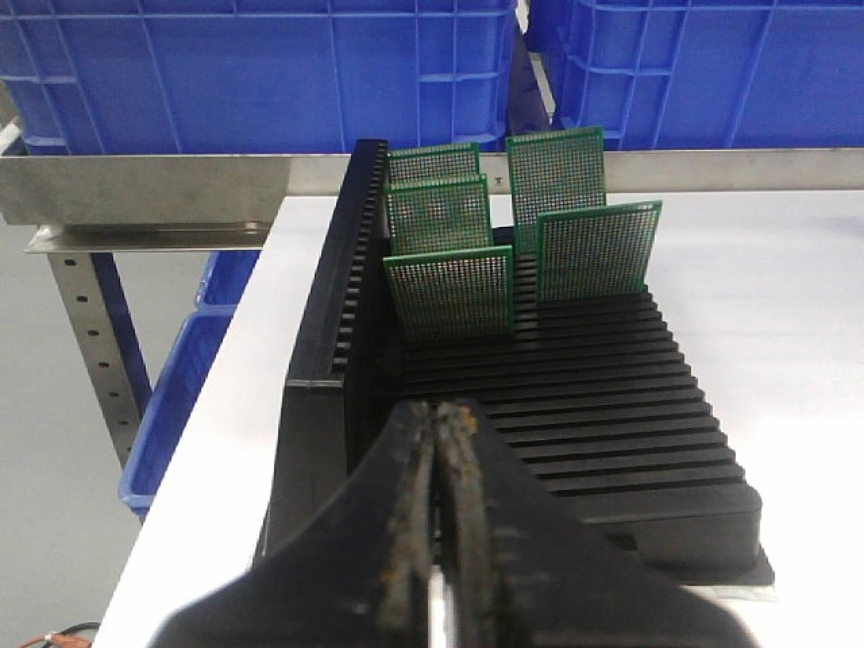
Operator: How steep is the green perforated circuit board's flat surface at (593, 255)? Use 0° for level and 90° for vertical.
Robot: 71 deg
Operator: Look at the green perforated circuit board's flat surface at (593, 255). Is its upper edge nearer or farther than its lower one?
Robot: nearer
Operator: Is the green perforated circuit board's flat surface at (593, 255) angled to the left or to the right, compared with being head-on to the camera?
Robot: to the right
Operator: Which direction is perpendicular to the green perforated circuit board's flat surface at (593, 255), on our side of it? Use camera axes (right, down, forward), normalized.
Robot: (0.12, 0.81, -0.58)
